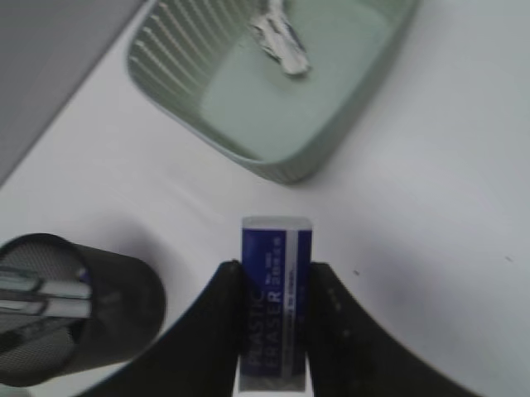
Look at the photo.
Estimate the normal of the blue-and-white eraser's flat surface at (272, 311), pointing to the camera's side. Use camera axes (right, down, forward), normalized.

[0.02, 0.16, -0.99]

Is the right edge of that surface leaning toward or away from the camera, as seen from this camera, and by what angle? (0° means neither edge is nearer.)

3 deg away

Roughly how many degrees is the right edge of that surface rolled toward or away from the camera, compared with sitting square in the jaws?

2 deg away

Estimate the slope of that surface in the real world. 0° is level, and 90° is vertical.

25 deg

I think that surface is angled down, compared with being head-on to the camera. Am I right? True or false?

true

